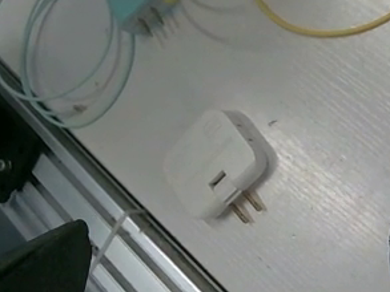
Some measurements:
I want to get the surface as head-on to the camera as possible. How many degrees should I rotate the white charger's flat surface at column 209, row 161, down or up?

turn it 2° down

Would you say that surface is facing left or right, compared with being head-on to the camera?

left

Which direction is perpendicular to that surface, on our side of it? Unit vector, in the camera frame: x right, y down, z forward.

(-0.58, -0.05, -0.81)

